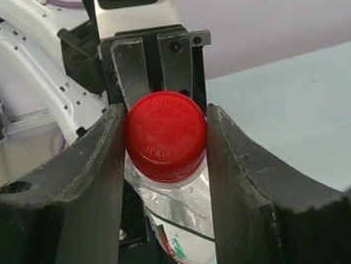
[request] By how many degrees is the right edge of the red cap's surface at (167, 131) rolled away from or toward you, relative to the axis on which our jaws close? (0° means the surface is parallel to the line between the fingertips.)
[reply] 1 degree away.
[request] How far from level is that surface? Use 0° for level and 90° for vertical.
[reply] 40 degrees.
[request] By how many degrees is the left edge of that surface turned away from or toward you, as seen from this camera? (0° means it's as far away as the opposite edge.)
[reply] 0 degrees.
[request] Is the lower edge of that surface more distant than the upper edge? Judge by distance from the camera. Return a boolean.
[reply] False
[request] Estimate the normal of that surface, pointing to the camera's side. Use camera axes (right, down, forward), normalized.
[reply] x=0.03, y=-0.20, z=-0.98
